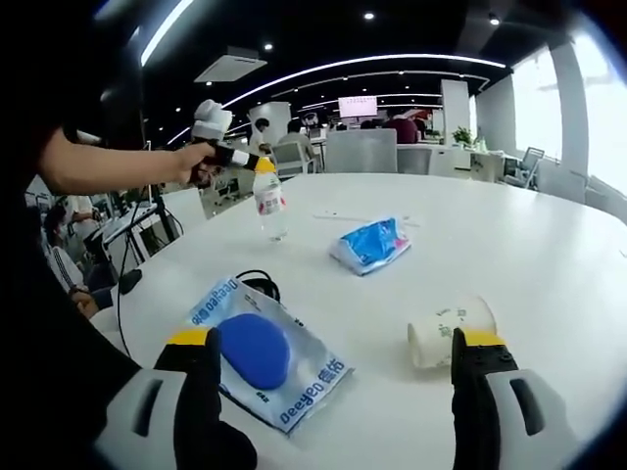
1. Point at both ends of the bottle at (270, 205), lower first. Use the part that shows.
(278, 240) and (263, 170)
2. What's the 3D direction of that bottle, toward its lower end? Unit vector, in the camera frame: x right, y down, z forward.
x=0.15, y=0.88, z=0.45
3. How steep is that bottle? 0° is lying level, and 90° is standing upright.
89°
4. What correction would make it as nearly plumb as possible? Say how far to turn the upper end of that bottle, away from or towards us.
0°
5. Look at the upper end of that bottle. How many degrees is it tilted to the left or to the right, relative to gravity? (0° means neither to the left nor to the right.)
0°
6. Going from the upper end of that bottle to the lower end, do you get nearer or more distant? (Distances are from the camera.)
More distant
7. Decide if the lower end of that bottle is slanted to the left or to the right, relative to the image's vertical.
Right
